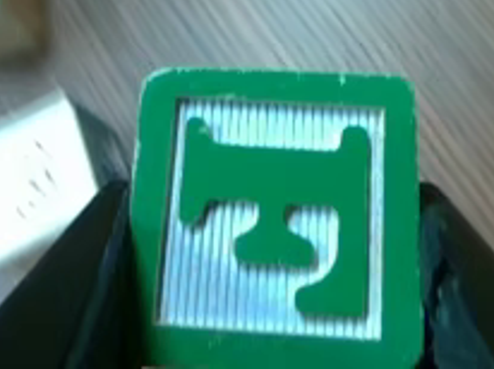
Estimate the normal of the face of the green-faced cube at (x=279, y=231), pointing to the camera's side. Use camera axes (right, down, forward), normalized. x=-0.10, y=-0.11, z=-0.99
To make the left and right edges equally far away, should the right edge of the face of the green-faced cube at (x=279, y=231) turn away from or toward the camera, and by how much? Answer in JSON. {"turn": "away", "degrees": 4}
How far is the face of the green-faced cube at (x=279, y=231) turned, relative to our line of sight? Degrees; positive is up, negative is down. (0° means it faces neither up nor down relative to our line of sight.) 3
